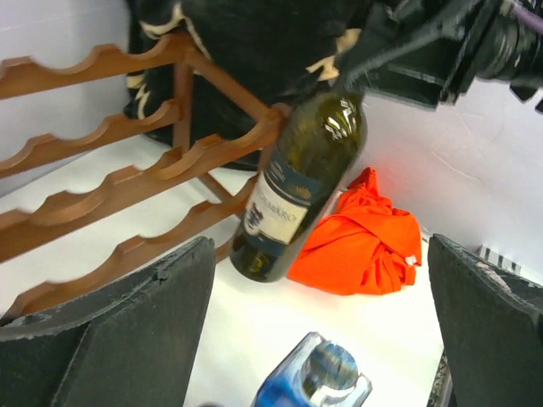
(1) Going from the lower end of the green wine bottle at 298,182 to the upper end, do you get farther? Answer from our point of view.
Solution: No
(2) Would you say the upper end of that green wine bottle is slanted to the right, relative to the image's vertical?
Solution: Yes
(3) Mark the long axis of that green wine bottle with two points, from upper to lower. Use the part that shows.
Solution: 349,87 and 247,277
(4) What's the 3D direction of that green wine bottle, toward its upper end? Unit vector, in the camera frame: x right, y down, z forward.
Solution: [0.38, -0.75, -0.55]
